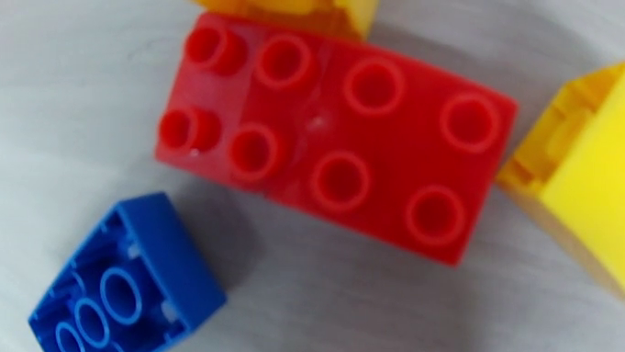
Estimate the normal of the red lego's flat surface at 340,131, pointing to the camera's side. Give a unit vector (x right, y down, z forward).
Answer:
[-0.20, 0.05, -0.98]
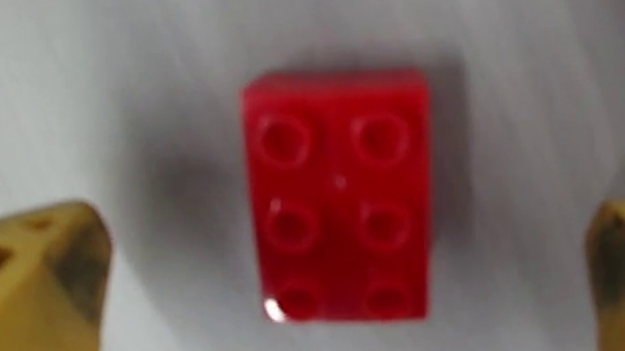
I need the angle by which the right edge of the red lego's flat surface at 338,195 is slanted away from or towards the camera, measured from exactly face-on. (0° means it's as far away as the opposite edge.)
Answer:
4° towards
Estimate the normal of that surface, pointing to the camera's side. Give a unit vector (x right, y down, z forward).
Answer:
[-0.11, 0.35, -0.93]
